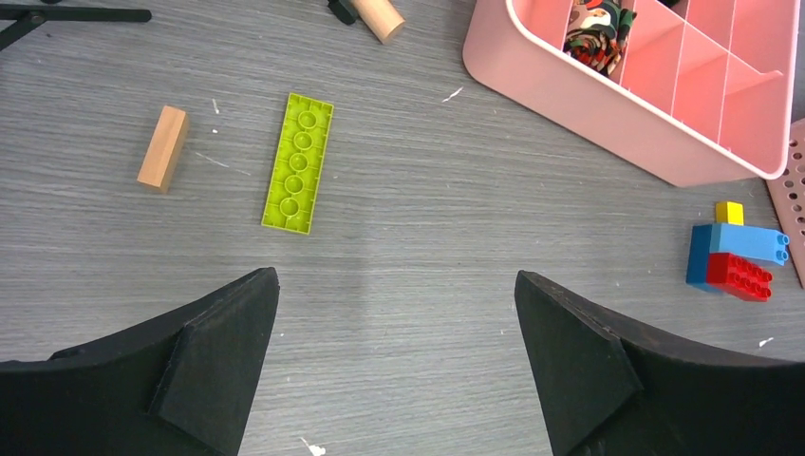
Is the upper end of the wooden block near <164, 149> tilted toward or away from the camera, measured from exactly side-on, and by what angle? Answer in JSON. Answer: {"direction": "away", "degrees": 12}
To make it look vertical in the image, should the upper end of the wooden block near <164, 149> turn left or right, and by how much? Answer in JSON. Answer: {"turn": "left", "degrees": 20}
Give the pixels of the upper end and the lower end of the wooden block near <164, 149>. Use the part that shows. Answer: <179, 109> and <150, 189>
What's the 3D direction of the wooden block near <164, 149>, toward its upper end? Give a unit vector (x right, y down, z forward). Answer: [0.23, -0.96, 0.18]
